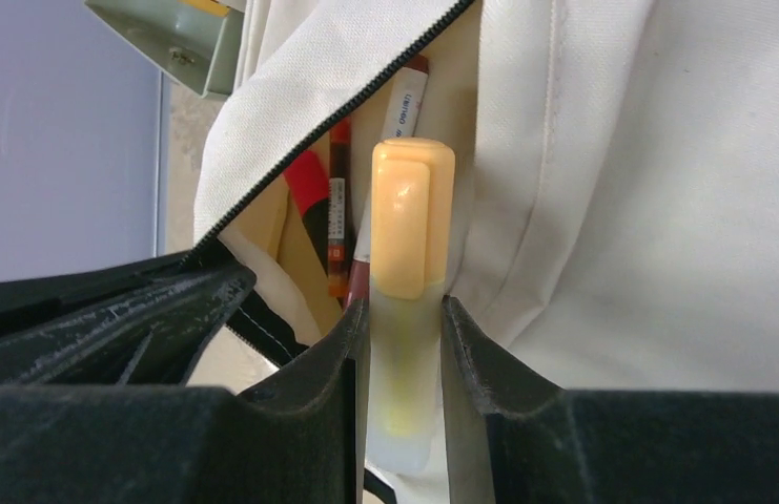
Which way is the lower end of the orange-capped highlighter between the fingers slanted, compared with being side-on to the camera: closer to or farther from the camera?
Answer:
farther from the camera
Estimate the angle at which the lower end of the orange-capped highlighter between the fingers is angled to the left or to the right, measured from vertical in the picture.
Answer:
4 degrees to the left
